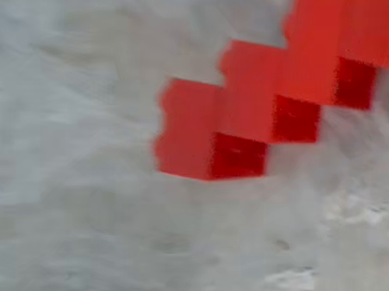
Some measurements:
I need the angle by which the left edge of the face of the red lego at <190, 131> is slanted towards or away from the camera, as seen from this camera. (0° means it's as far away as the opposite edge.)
away from the camera by 39 degrees
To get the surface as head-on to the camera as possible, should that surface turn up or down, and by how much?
turn it up by 1 degree
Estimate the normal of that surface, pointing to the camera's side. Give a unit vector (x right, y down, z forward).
x=-0.63, y=0.03, z=-0.78
